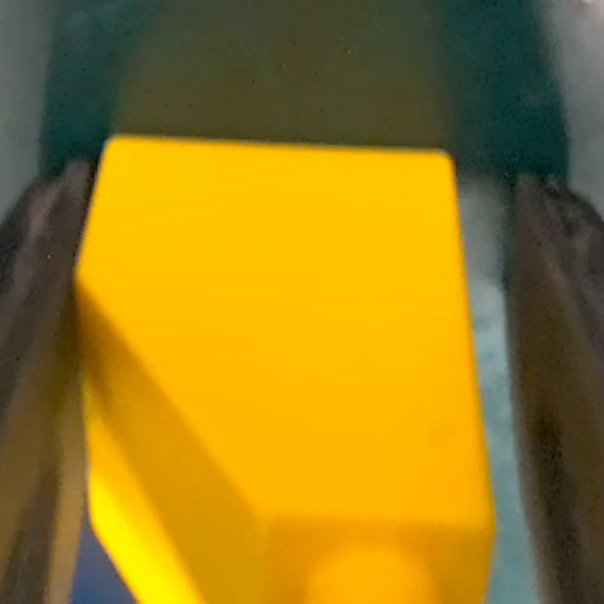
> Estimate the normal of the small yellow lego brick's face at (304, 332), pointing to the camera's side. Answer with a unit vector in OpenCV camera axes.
x=0.02, y=-0.49, z=-0.87
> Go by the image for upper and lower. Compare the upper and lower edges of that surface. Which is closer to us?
lower
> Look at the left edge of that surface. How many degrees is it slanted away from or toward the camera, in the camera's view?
2° toward
